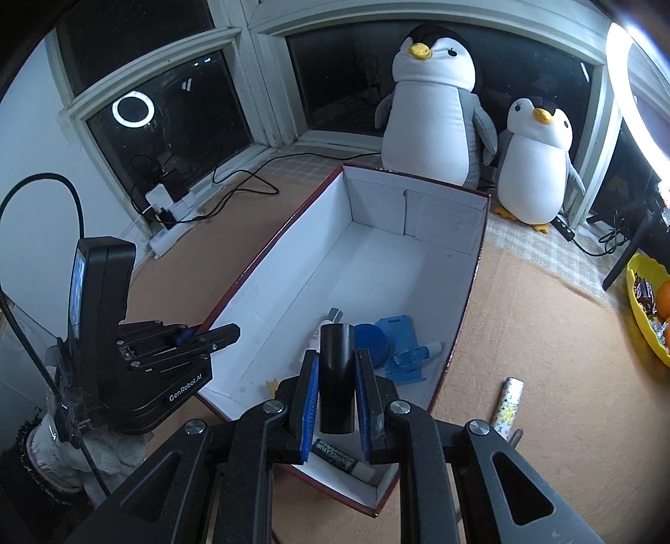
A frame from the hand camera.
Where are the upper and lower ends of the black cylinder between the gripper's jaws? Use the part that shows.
[338, 323] and [335, 434]
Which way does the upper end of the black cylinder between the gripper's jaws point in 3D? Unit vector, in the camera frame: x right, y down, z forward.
[0.03, -0.95, 0.32]
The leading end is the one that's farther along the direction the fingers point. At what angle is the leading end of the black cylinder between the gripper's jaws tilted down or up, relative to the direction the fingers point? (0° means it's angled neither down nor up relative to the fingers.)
Up by 60 deg.
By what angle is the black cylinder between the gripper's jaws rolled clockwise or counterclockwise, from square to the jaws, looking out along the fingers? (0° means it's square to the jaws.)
Clockwise by 2 deg.
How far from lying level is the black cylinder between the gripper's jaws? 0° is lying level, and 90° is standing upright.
19 deg.
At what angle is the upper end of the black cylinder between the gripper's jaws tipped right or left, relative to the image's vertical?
Right by 2 deg.
